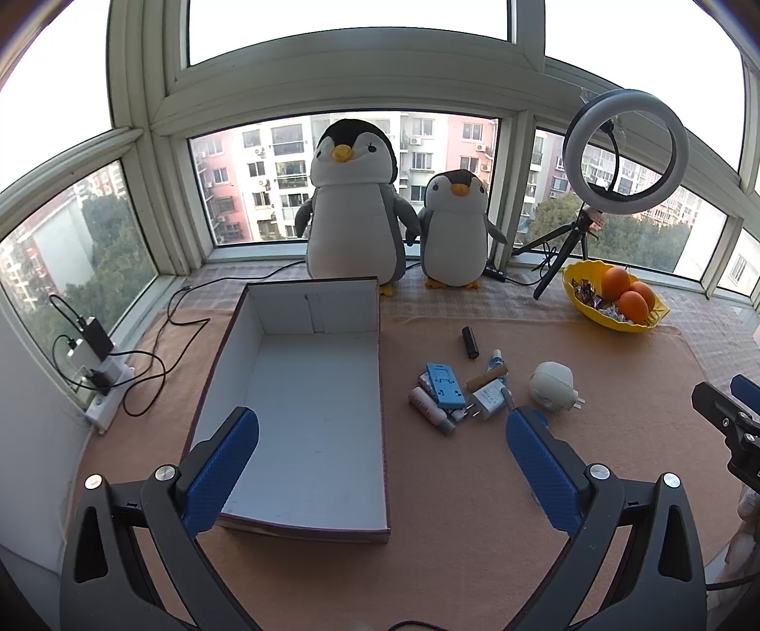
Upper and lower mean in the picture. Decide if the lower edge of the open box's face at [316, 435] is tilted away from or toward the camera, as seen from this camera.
toward the camera
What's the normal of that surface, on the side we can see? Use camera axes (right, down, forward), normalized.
[0.00, -0.74, -0.67]
